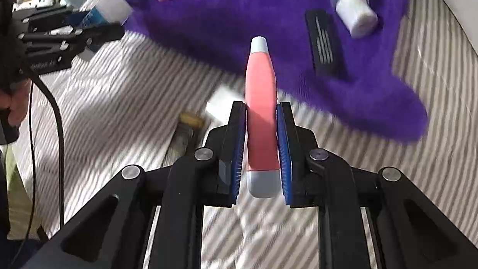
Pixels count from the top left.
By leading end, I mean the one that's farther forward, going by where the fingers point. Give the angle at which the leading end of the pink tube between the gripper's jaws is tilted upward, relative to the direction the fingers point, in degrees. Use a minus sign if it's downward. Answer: 48
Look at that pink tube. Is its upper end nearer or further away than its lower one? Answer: Further away
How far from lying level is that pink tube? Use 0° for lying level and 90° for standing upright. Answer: 7°
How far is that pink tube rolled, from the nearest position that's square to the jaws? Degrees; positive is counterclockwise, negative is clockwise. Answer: 2
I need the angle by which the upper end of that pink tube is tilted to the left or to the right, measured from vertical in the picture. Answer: 1° to the left
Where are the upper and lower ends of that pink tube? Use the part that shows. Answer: (259,36) and (263,198)
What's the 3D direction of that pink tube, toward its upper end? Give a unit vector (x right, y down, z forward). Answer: x=0.00, y=-0.99, z=0.12
